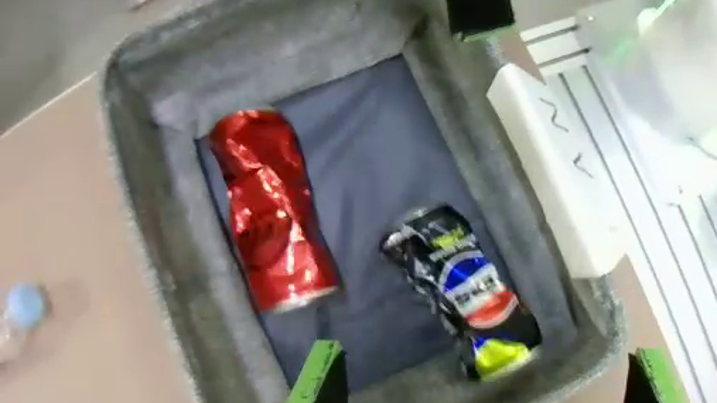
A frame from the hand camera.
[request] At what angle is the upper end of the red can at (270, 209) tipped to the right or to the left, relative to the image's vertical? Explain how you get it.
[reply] Ends: upper (245, 109); lower (300, 307)
Result: 15 degrees to the left
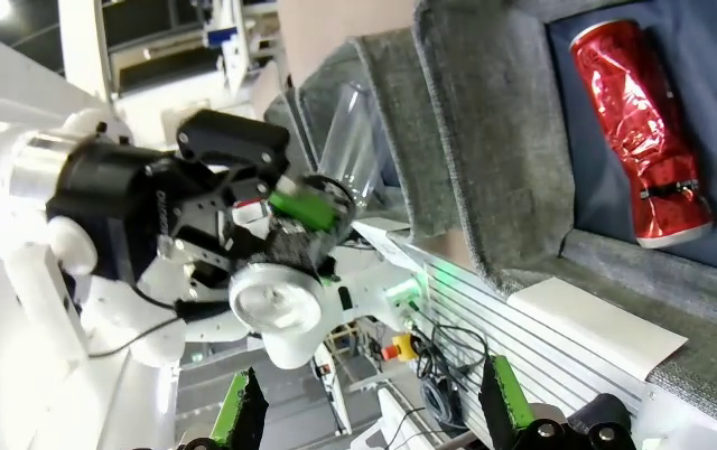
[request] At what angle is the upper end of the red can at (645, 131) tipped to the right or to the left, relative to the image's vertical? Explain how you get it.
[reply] Ends: upper (596, 24); lower (678, 243)
Result: 20 degrees to the left
